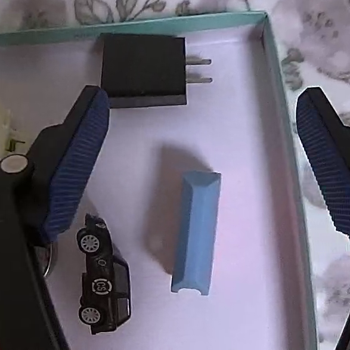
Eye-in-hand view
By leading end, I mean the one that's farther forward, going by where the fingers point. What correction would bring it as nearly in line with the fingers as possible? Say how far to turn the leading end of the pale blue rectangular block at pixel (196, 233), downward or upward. turn it downward by 43°
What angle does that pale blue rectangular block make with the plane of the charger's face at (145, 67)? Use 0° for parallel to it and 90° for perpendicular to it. 0°
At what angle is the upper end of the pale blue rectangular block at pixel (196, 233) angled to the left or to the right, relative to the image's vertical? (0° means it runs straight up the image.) to the right by 6°
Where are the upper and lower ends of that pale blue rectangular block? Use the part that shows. (202, 170) and (190, 294)
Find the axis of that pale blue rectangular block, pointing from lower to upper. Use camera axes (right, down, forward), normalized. x=0.11, y=-0.99, z=0.06
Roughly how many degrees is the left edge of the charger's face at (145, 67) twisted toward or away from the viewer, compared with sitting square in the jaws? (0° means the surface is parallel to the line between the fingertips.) toward the viewer by 1°
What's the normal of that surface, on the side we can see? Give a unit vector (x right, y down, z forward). x=-0.04, y=-0.07, z=-1.00
